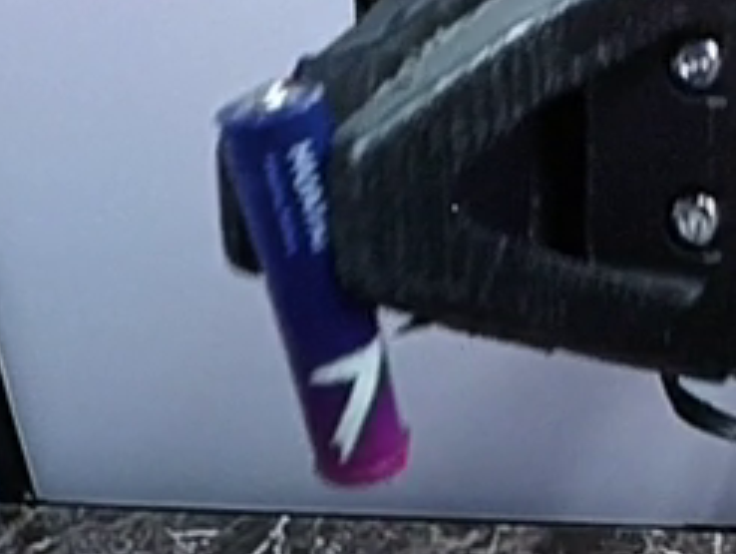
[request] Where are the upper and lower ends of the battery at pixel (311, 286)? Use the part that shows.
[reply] (248, 89) and (371, 484)
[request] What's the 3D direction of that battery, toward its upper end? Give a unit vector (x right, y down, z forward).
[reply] (-0.25, -0.90, -0.36)
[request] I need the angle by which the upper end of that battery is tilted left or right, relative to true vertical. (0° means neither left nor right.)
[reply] left by 7°
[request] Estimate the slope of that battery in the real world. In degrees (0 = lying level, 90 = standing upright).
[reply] 82°
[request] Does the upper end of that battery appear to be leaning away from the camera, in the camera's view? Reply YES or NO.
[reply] NO
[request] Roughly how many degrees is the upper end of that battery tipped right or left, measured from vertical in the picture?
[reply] left by 17°
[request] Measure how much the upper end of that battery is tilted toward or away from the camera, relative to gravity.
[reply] toward by 4°
